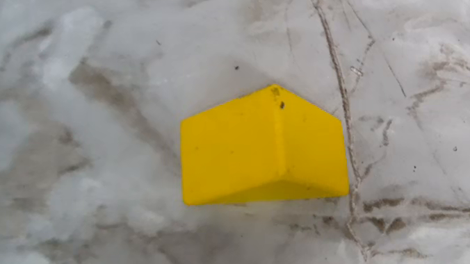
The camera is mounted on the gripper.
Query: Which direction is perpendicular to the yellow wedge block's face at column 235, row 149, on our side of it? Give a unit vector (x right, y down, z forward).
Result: [-0.67, -0.21, -0.71]
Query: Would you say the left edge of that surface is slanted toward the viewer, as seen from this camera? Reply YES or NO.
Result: NO
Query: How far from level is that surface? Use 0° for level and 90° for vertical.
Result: 45 degrees.
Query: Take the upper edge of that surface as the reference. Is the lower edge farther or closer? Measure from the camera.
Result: Closer.
